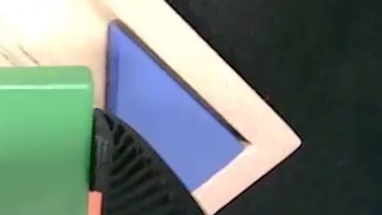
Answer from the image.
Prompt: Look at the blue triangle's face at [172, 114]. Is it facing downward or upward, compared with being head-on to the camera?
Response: down

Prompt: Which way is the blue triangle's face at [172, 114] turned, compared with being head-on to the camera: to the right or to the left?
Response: right

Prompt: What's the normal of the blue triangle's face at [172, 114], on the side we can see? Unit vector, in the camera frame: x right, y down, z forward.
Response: [0.30, 0.44, -0.85]

